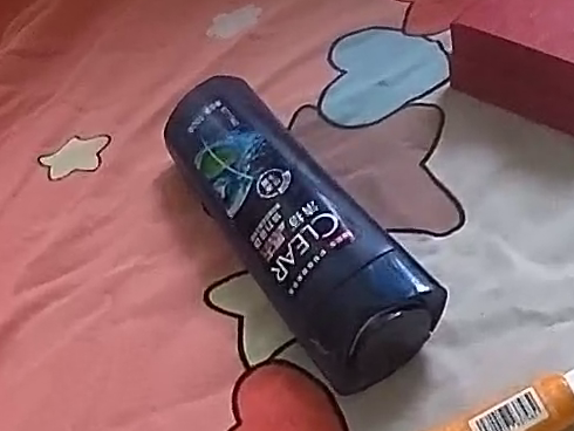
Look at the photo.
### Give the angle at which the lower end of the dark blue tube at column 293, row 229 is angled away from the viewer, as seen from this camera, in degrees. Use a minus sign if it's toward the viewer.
-42

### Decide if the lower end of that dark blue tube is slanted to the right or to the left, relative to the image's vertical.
Right

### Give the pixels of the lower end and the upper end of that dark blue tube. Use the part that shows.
column 402, row 365 and column 188, row 91

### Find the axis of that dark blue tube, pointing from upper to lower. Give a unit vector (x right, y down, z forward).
[0.48, 0.60, -0.65]

